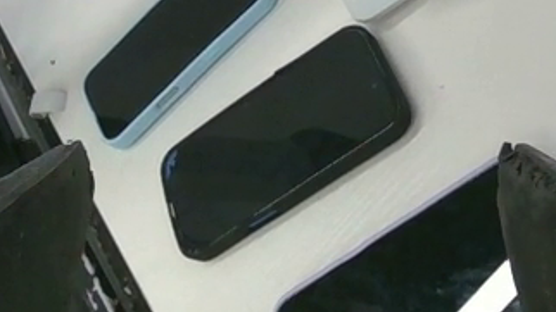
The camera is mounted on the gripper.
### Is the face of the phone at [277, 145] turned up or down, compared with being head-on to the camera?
Up.

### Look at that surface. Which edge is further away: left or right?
The left edge.

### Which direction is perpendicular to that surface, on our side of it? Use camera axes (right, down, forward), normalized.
(-0.54, -0.31, -0.78)

